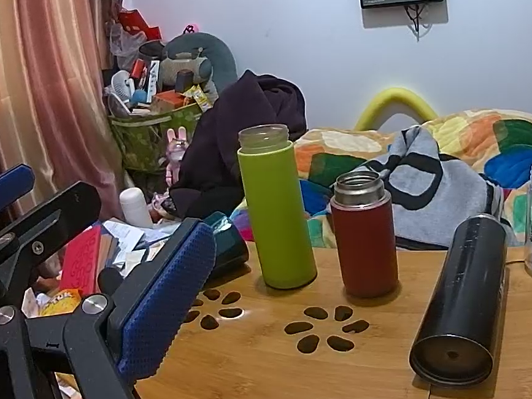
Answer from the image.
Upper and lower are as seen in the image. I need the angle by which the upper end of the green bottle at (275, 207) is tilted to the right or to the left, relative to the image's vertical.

9° left.

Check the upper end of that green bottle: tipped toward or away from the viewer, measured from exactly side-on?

Toward.

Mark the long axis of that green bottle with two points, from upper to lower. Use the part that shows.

(263, 125) and (291, 288)

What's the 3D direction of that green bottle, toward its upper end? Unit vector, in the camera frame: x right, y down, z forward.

(-0.15, -0.94, -0.31)

